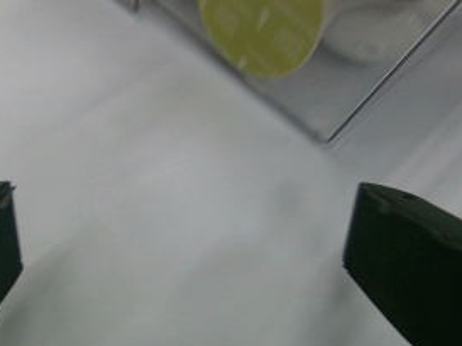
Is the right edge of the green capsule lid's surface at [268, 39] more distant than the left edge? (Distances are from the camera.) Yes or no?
No

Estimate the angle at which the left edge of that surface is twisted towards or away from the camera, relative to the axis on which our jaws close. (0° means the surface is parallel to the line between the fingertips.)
48 degrees away from the camera

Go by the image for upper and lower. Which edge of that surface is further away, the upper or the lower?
The lower edge

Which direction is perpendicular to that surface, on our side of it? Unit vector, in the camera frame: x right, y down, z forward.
(-0.67, 0.55, -0.51)

